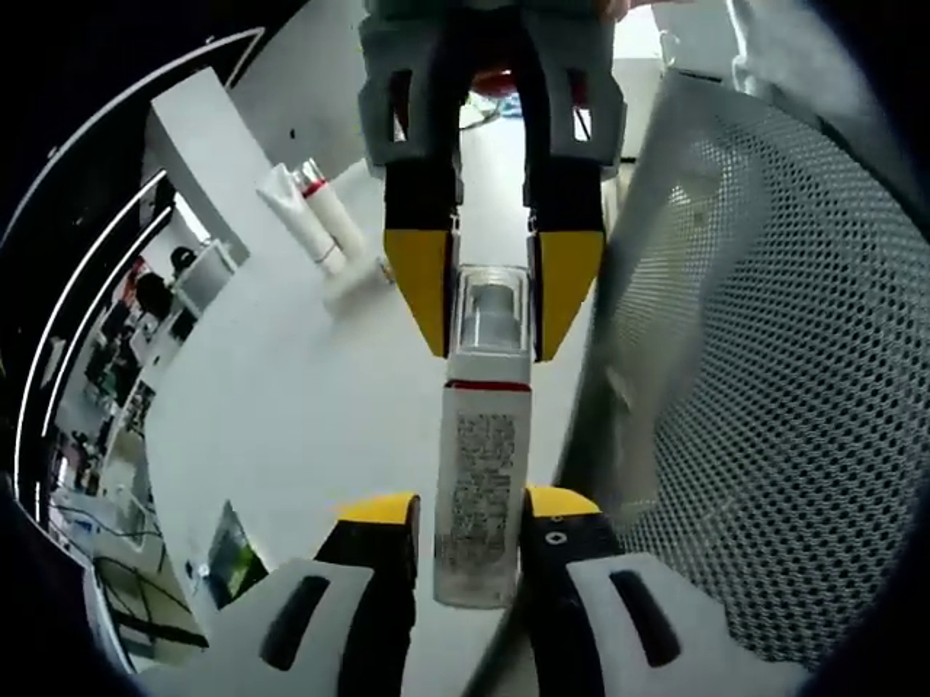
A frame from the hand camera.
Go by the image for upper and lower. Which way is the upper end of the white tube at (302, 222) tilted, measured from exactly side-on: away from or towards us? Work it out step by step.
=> Ends: upper (265, 173); lower (340, 271)
Axis, lower to upper (right, down, forward): x=-0.39, y=-0.59, z=-0.71
Result: towards us
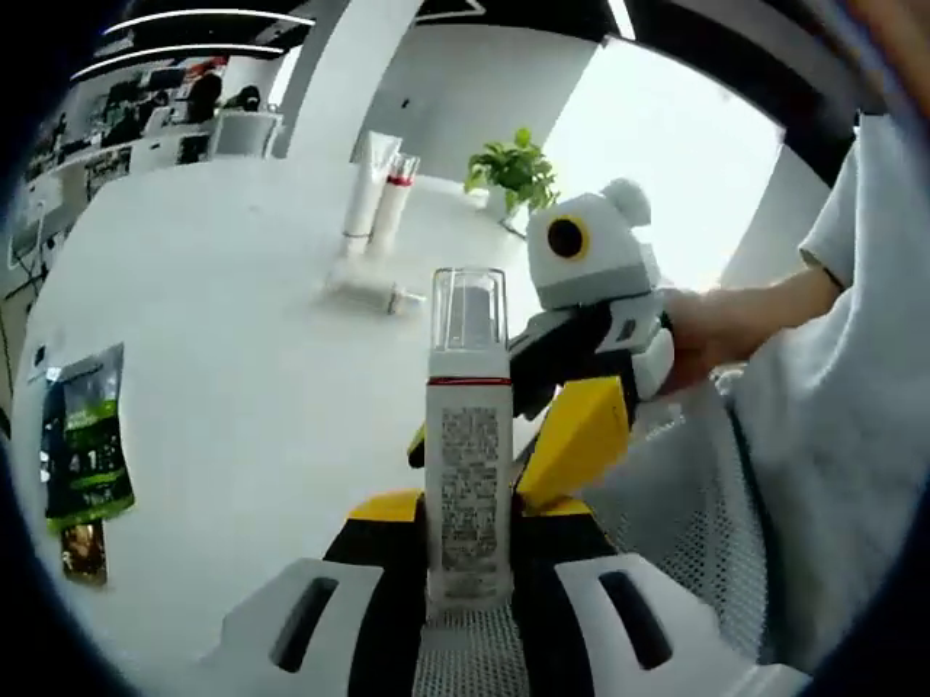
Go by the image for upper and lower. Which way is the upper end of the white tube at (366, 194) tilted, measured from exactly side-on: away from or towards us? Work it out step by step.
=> Ends: upper (386, 134); lower (350, 256)
Axis, lower to upper (right, down, forward): x=0.36, y=-0.75, z=-0.55
Result: towards us
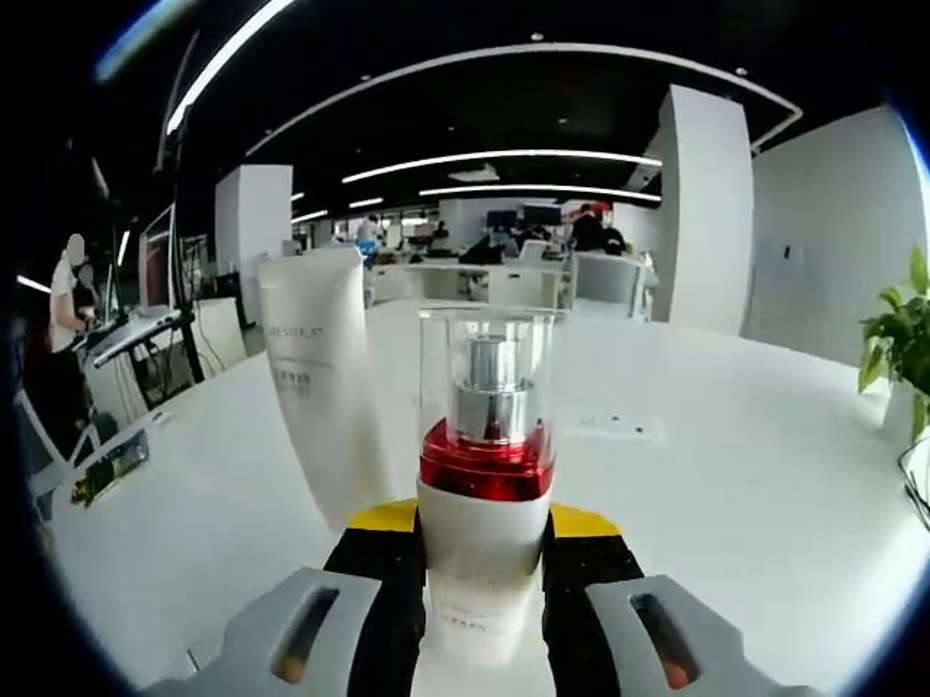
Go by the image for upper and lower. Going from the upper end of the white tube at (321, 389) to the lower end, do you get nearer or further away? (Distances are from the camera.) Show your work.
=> Ends: lower (365, 521); upper (300, 252)
Axis, upper to lower (right, down, forward): x=0.09, y=0.97, z=0.23
Result: further away
